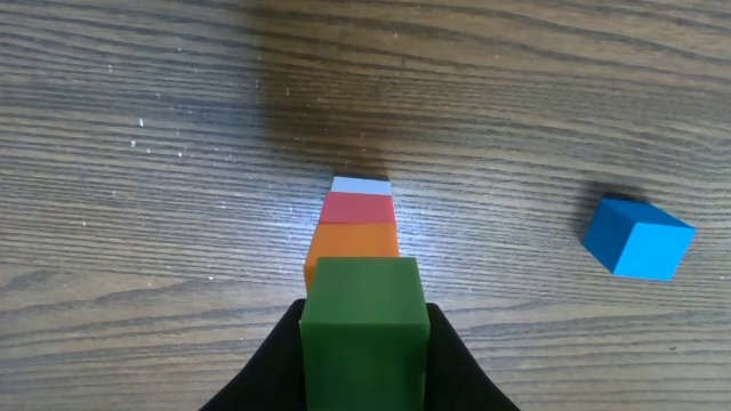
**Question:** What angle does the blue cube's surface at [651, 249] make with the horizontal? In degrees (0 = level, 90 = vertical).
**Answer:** 2 deg

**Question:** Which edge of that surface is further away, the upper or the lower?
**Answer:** The lower edge

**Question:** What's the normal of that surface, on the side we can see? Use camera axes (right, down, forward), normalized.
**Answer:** [-0.04, 0.37, -0.93]

